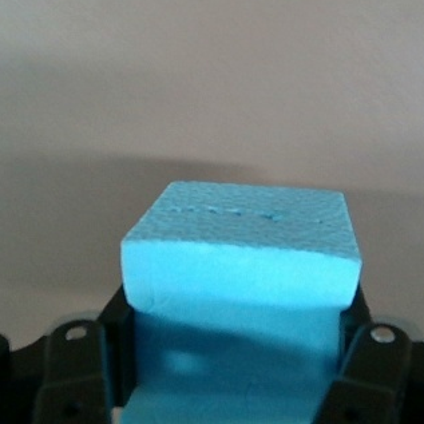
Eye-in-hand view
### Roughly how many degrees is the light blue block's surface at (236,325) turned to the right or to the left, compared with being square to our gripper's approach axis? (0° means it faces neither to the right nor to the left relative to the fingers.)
0°

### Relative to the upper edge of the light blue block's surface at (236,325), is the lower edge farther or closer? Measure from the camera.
Farther

